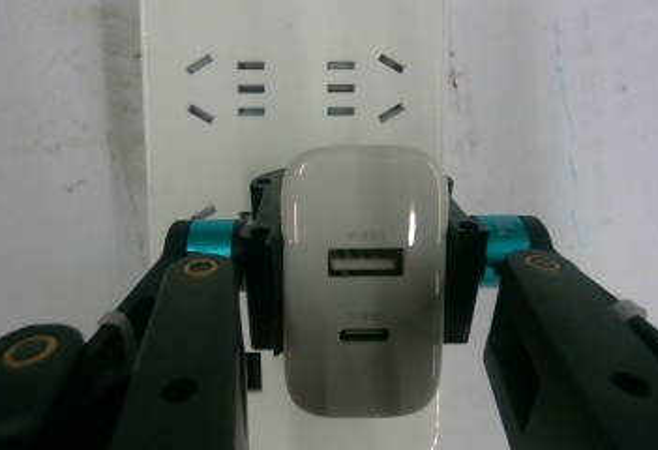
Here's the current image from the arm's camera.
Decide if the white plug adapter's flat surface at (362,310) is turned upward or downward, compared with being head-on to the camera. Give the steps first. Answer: Normal (right, down, forward): [0.02, 0.14, -0.99]
Result: Down
